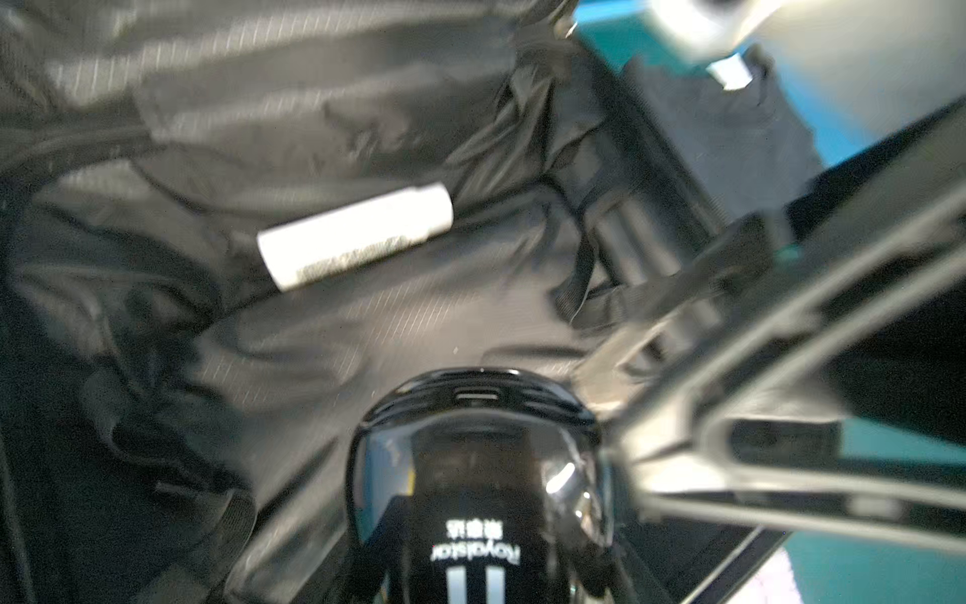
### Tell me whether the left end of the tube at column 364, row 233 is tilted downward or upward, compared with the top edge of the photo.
Downward

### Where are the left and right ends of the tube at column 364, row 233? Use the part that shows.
column 264, row 266 and column 452, row 203

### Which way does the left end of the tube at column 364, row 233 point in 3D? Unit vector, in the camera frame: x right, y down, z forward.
[-0.89, 0.36, -0.29]

